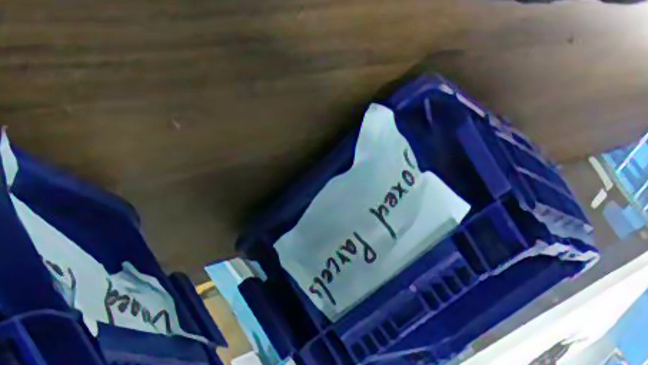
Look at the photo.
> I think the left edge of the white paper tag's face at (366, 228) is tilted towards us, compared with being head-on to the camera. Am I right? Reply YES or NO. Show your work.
Normal (right, down, forward): [-0.44, 0.09, -0.89]
Result: NO
